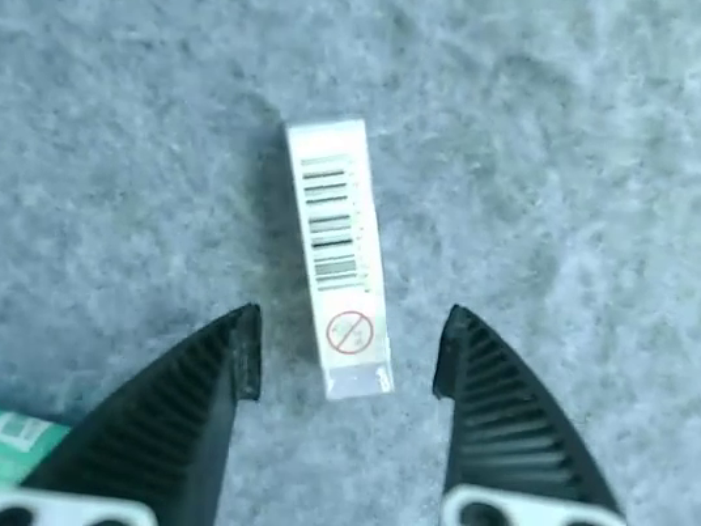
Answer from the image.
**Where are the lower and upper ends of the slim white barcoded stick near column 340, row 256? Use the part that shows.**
column 358, row 396 and column 322, row 121

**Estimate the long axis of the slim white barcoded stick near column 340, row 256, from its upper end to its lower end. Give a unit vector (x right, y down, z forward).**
[0.11, 0.93, 0.35]

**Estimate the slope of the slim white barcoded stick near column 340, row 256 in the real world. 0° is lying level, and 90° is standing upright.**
0 degrees.

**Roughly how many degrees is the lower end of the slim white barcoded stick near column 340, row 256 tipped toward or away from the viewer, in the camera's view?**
21 degrees away from the viewer.

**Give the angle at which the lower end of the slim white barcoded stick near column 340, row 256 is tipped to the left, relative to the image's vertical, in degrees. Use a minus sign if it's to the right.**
-7

